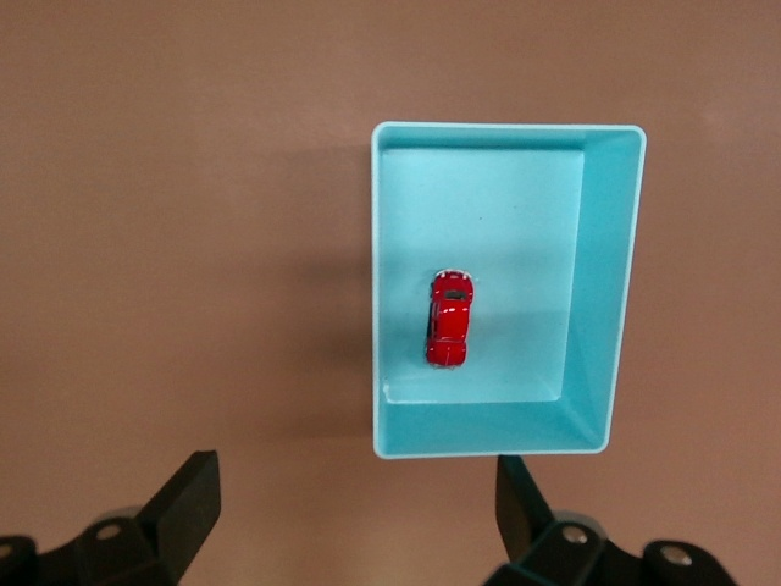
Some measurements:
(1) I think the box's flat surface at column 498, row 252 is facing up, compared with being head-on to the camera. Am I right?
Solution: no
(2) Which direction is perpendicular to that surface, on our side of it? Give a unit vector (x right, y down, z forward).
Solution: x=0.04, y=0.25, z=-0.97
